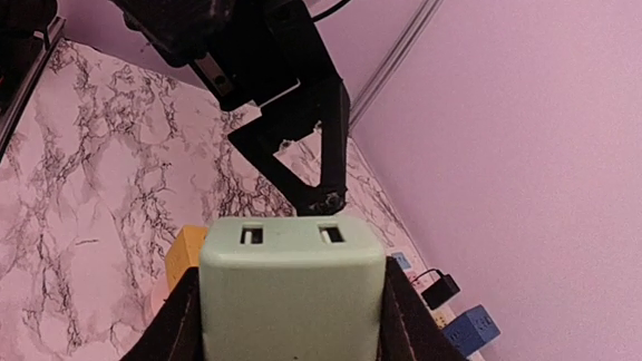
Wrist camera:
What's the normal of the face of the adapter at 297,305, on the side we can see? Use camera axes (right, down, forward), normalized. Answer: x=0.16, y=0.21, z=-0.96
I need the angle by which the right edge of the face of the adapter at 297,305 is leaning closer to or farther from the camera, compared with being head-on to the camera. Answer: 6° farther
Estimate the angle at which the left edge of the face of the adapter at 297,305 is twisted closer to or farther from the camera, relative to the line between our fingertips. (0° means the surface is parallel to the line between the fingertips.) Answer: 2° closer
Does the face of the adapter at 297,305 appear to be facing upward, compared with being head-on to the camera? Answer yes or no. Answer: No
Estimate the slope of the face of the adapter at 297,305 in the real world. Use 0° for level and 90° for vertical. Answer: 66°
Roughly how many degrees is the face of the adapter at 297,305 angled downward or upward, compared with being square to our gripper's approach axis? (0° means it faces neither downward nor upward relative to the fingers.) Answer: 27° up
